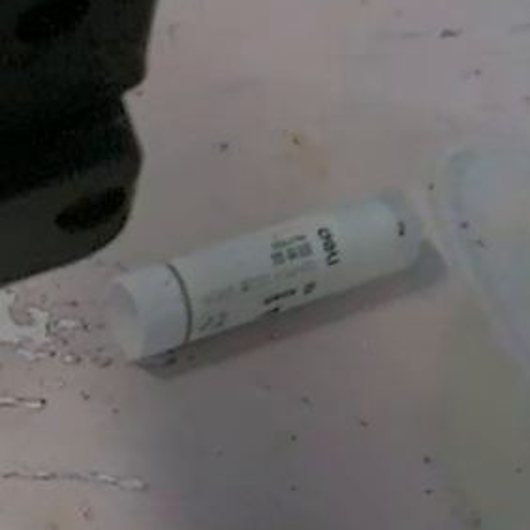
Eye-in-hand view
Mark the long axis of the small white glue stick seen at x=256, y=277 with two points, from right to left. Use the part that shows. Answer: x=413, y=221 and x=112, y=329
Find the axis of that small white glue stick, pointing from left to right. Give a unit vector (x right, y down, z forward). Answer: (0.84, -0.27, 0.46)
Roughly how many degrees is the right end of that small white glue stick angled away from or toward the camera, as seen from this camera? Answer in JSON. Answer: {"direction": "away", "degrees": 27}
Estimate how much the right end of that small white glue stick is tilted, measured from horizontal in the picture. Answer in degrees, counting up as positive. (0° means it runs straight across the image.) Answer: 20
